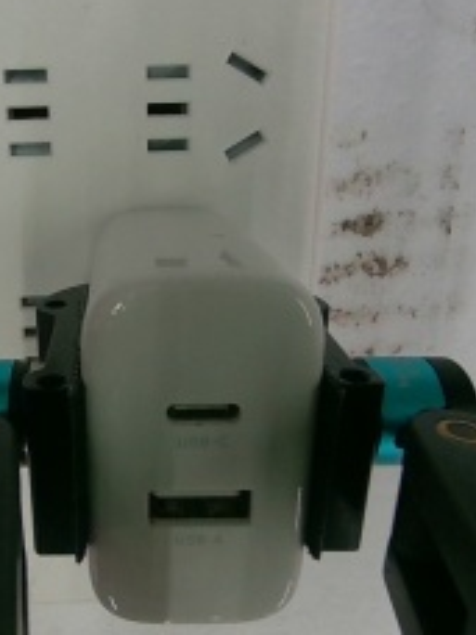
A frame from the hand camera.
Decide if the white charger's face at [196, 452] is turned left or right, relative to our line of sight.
Right.
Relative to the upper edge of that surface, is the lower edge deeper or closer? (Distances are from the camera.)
Deeper.
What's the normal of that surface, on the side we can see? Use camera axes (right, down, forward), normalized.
[0.20, 0.32, -0.93]
